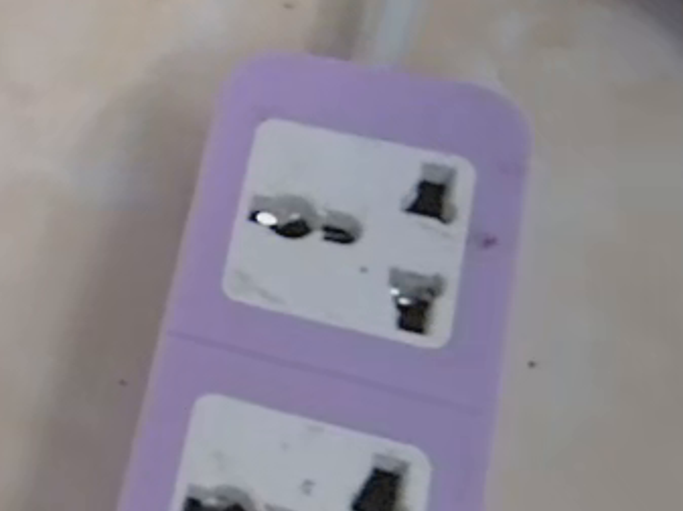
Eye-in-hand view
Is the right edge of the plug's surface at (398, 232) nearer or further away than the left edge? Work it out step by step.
Normal (right, down, forward): [0.19, -0.47, -0.86]
Result: further away
